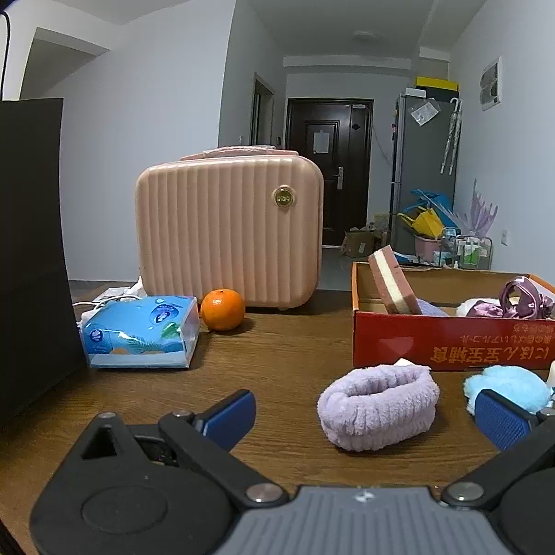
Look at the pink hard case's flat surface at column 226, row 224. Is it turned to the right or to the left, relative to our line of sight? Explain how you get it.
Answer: Normal (right, down, forward): (-0.19, 0.27, -0.94)
Result: to the left
